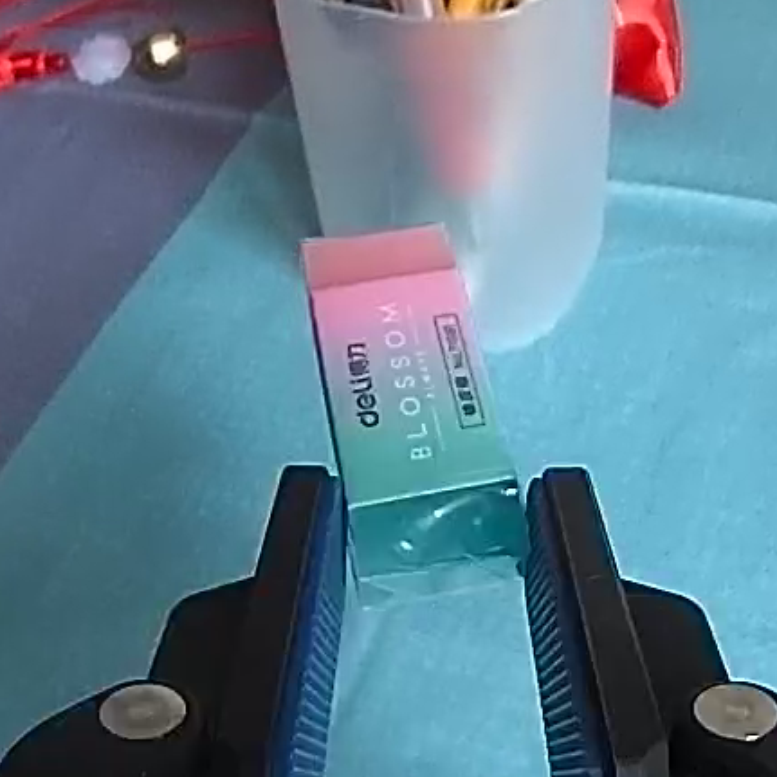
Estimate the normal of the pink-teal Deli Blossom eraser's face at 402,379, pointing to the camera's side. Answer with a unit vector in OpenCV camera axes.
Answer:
(-0.09, -0.56, -0.83)
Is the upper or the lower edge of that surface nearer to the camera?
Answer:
Lower.
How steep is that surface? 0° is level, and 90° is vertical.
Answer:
5°.
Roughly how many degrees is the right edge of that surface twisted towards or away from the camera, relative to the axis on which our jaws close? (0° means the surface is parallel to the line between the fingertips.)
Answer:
Towards by 4°.
